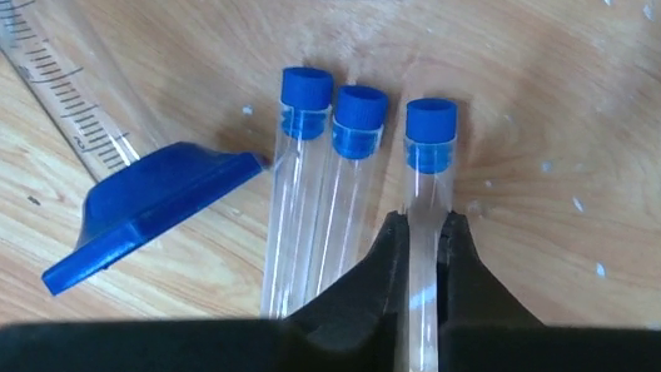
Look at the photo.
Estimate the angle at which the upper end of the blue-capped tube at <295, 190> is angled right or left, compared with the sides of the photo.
right by 6 deg
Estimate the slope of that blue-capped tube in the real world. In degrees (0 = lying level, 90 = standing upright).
7 deg
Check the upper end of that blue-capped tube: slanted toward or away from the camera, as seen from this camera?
toward
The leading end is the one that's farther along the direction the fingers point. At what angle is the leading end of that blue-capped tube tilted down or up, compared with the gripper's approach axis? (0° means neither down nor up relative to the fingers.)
up by 69 deg
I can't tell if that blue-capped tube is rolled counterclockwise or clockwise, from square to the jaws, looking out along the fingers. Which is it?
clockwise
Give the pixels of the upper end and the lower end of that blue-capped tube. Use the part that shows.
<308, 67> and <283, 317>
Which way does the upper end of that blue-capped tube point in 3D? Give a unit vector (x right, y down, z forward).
x=0.11, y=-0.83, z=-0.55
